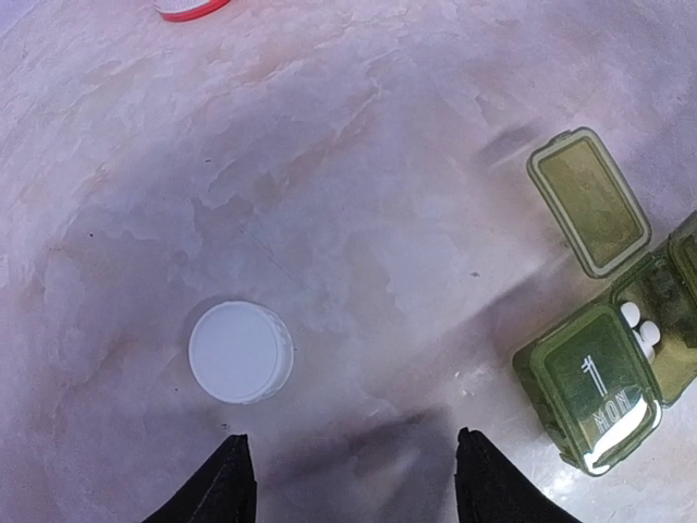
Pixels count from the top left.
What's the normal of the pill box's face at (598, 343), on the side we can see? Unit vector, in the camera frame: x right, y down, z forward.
[-0.09, -0.28, -0.95]

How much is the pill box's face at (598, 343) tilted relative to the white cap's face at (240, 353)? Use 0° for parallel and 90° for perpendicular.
1 degree

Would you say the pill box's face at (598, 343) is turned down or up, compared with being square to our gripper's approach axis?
Up

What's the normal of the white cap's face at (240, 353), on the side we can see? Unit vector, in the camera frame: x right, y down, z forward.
[-0.07, -0.26, -0.96]

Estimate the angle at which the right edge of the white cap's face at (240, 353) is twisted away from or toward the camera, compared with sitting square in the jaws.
Toward by 3 degrees

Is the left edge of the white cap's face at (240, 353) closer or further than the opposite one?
Further

